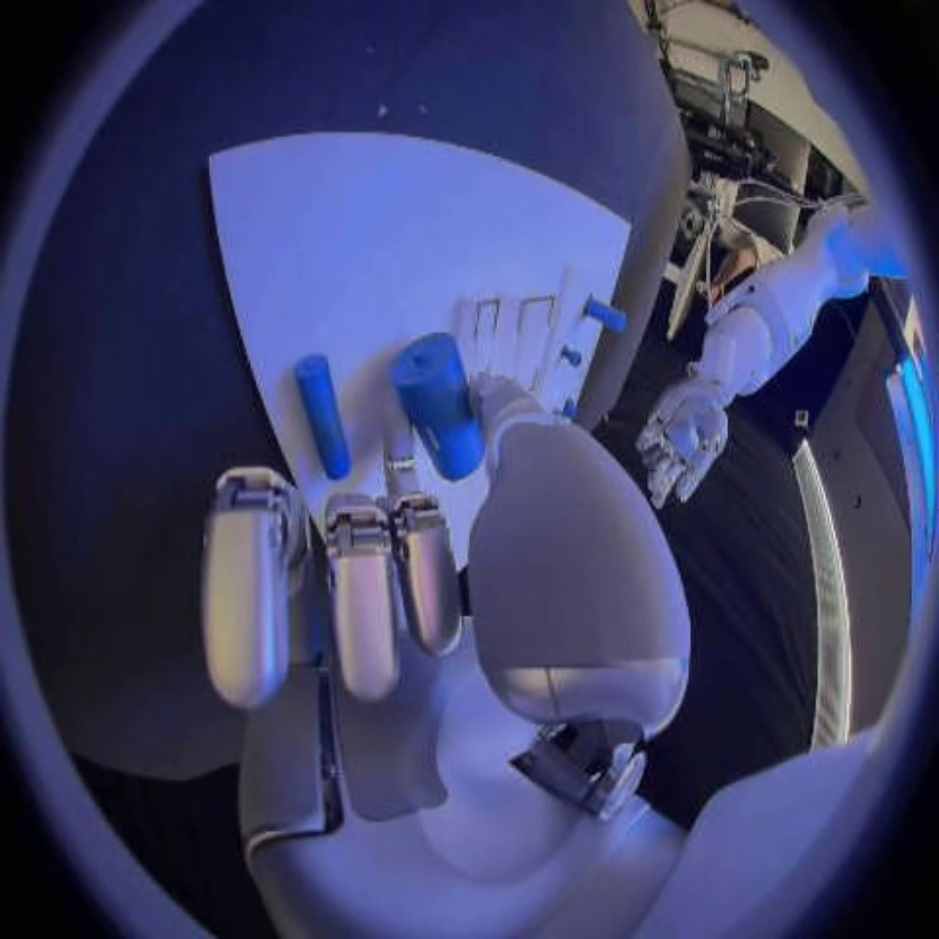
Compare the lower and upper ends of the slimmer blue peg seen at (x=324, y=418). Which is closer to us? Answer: the upper end
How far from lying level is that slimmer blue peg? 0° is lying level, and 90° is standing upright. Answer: 1°
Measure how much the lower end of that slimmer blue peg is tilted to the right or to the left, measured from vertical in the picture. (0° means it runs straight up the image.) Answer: to the right by 16°
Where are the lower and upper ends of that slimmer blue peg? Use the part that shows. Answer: (x=342, y=479) and (x=308, y=355)
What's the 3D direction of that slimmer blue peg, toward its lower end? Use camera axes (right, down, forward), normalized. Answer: (-0.05, 0.71, 0.70)
